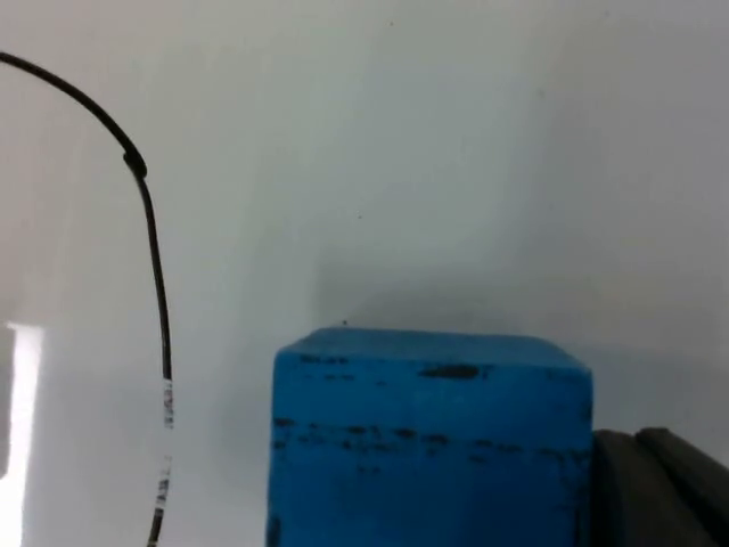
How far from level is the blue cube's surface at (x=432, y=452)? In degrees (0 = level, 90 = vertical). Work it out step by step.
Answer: Normal (right, down, forward): [-0.12, -0.07, -0.99]
Up: [-0.12, -0.02, -0.99]
Result: 3 degrees
